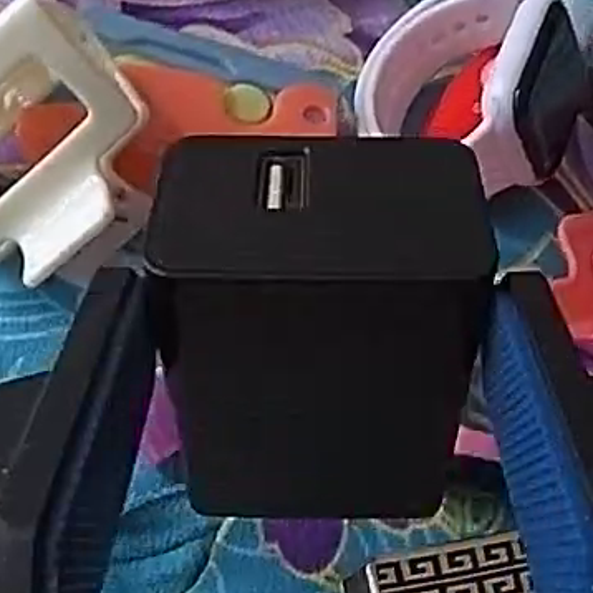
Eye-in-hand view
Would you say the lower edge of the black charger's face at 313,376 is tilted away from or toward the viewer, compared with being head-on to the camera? Away
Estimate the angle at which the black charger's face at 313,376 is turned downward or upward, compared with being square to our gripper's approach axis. 14 degrees down
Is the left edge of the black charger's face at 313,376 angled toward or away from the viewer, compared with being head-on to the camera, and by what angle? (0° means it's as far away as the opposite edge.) 3 degrees away
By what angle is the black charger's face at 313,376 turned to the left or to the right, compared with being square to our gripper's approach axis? 3 degrees left
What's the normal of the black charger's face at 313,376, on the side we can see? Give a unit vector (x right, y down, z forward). (-0.05, 0.69, -0.72)
